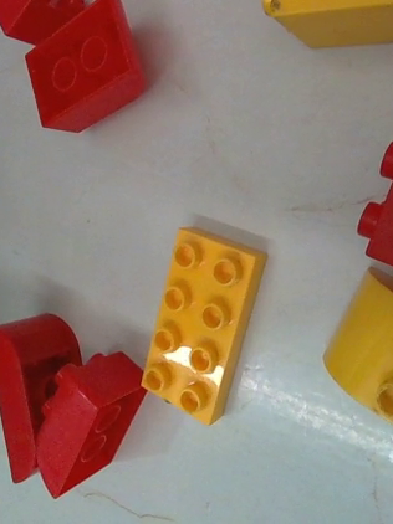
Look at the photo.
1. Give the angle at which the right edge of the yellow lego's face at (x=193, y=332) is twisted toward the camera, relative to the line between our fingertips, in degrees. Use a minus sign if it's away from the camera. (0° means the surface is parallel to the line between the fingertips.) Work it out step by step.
Normal (right, down, forward): x=-0.51, y=0.09, z=-0.85
Line between the fingertips: x=1.00, y=0.01, z=0.01
Result: 31
